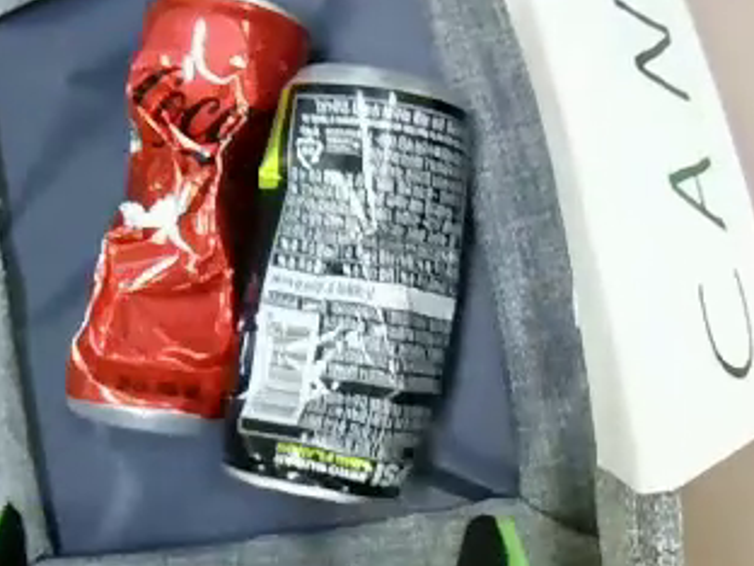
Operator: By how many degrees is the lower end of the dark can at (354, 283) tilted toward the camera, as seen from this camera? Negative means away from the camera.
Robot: 3
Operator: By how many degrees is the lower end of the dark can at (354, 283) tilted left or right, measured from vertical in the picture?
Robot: 5 degrees left
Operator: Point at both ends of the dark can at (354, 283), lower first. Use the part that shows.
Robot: (332, 499) and (370, 67)
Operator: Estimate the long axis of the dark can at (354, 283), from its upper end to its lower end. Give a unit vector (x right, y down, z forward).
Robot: x=-0.09, y=0.99, z=-0.05
